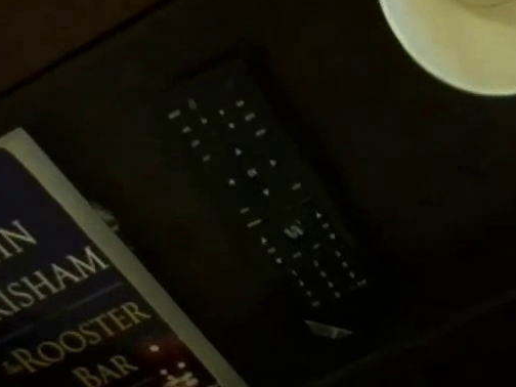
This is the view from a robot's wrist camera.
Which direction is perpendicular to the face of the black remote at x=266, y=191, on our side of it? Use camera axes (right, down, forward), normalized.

(-0.23, 0.40, -0.89)

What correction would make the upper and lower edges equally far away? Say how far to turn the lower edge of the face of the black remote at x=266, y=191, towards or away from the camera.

turn it 24 deg towards the camera

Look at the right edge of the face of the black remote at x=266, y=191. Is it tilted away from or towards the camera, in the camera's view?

towards the camera

